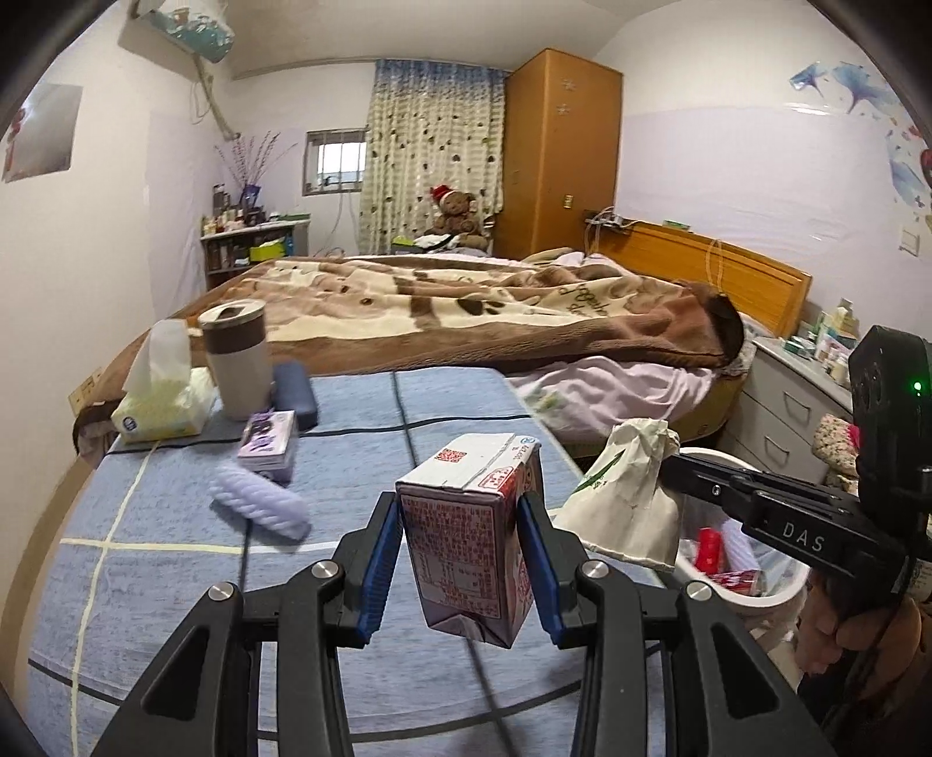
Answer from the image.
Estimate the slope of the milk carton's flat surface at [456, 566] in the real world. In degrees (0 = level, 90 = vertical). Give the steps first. Normal (right, down, forward): [-0.39, 0.18, -0.91]
Up: [0.08, -0.89, -0.45]
Result: 77°
